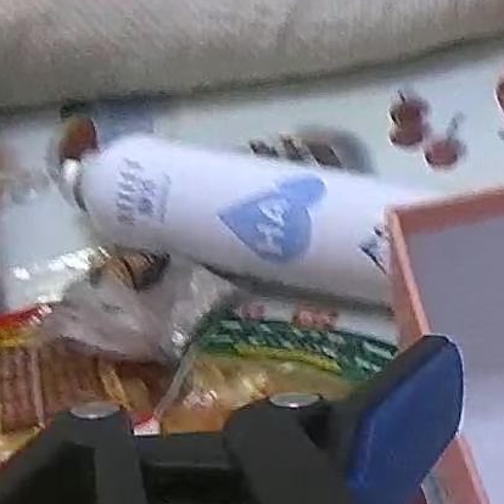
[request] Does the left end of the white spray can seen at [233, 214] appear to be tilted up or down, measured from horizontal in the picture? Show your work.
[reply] Ends: left [64, 171]; right [404, 252]
Result: Up.
